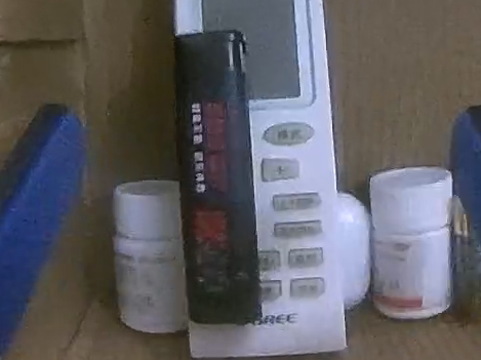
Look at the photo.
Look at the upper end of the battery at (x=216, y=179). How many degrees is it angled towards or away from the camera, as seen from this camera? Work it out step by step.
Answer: Ends: upper (x=208, y=31); lower (x=227, y=325)
Axis, lower to upper (right, down, forward): (-0.06, -1.00, -0.03)
Result: 2° towards
